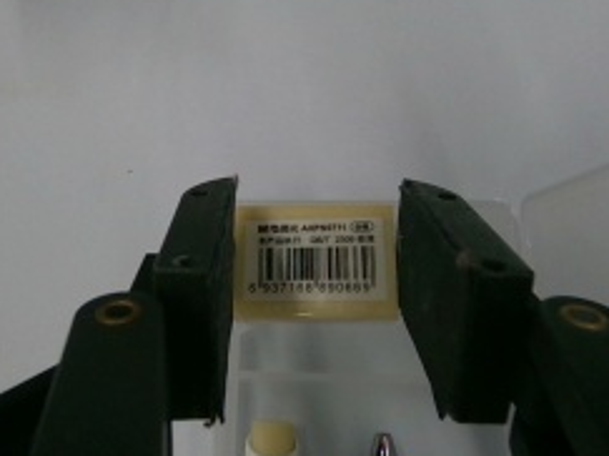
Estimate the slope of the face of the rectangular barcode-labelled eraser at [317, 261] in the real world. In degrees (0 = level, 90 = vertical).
6 degrees
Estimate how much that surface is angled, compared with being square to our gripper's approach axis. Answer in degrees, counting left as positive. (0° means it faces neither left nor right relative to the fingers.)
1
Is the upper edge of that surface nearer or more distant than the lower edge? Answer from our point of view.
More distant
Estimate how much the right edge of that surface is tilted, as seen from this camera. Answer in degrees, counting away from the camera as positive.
5
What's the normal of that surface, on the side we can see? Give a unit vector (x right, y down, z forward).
[0.06, -0.20, -0.98]
